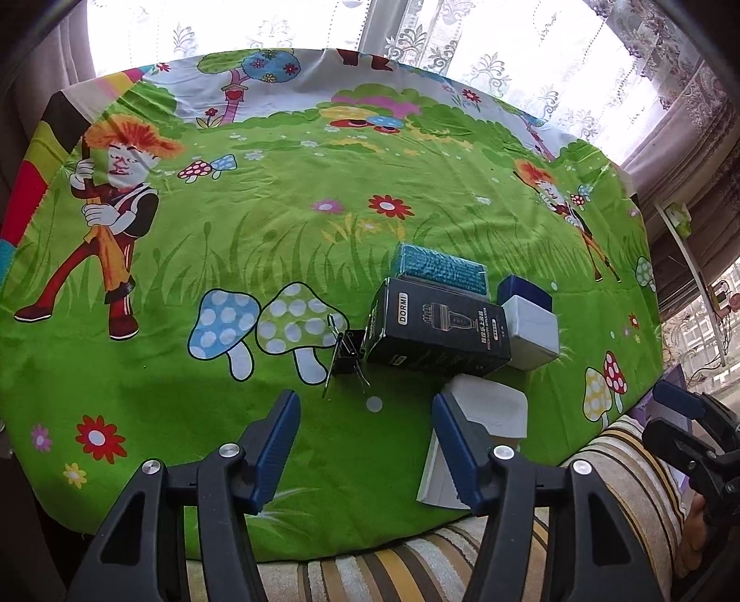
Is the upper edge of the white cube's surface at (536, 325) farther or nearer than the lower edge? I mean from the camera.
Farther
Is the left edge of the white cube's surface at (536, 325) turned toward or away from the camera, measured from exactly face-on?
Toward
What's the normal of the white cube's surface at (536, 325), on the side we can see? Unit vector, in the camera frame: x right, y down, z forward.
[0.23, -0.47, -0.85]
